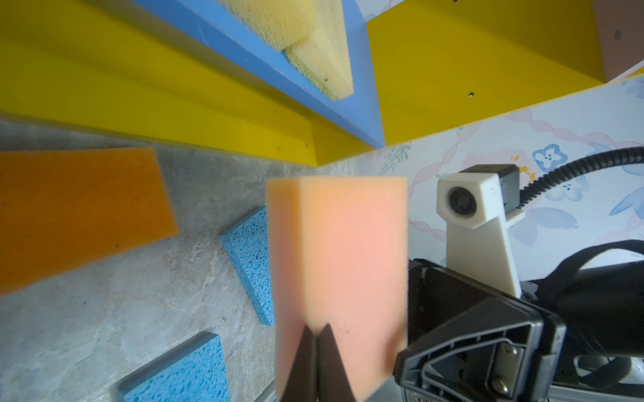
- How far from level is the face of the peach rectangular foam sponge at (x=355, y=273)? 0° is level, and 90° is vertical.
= 24 degrees
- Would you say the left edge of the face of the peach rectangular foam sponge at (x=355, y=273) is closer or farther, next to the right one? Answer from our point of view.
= closer
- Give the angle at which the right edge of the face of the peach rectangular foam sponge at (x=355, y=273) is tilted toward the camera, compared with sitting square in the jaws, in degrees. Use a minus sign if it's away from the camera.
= -38
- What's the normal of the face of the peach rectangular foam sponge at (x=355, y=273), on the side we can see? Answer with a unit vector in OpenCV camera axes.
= (0.64, 0.04, -0.77)
